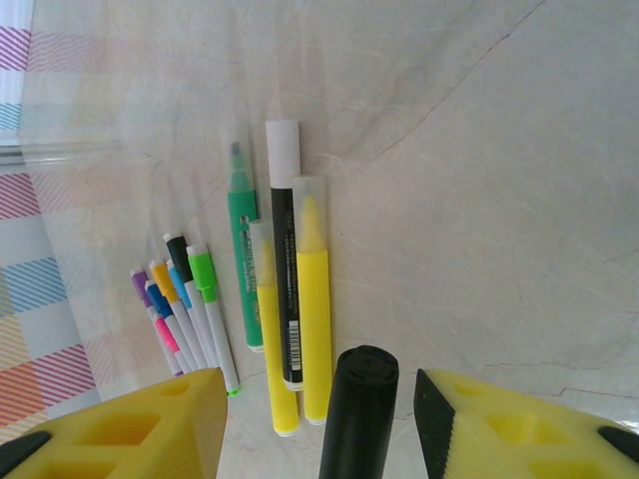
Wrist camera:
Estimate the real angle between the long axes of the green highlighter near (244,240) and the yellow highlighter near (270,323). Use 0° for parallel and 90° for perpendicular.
2°
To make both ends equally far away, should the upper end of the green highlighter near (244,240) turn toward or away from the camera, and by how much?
turn it away from the camera by 11°
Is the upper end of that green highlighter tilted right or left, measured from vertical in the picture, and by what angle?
left by 5°
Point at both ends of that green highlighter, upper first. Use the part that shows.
(235,126) and (253,352)
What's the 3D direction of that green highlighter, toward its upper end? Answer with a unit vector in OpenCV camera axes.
[-0.04, -0.98, -0.18]
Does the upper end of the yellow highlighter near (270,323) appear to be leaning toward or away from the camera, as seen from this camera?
toward
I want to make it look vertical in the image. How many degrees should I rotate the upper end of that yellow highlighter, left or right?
turn it right by 7°
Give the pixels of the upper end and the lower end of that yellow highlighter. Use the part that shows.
(258,220) and (284,436)
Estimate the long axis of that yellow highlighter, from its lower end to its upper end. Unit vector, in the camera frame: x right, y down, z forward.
[-0.08, -0.98, -0.19]
